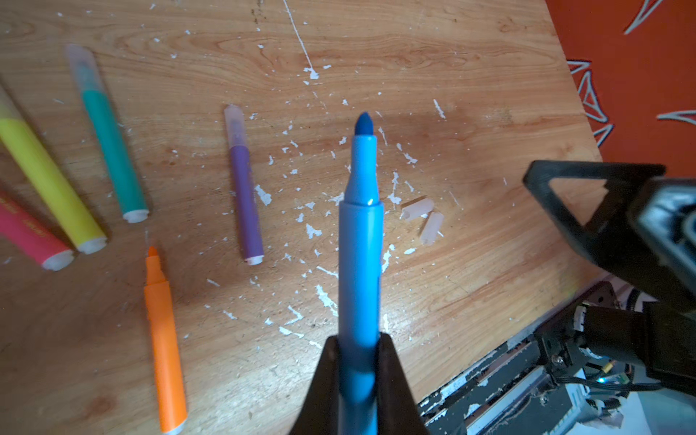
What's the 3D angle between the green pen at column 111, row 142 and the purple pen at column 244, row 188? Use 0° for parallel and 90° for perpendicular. 13 degrees
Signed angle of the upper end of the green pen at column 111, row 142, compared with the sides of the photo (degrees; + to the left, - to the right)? 20
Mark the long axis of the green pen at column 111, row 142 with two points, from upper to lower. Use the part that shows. column 75, row 44 and column 140, row 221
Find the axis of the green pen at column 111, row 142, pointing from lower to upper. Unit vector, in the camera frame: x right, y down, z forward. x=-0.40, y=-0.92, z=0.03
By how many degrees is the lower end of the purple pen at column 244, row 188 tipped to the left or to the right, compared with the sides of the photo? to the right by 8 degrees
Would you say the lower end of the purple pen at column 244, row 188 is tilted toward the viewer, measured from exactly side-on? yes
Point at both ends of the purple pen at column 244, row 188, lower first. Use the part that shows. column 254, row 264 and column 232, row 105
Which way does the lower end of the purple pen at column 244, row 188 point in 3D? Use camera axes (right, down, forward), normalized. x=0.20, y=0.98, z=-0.10
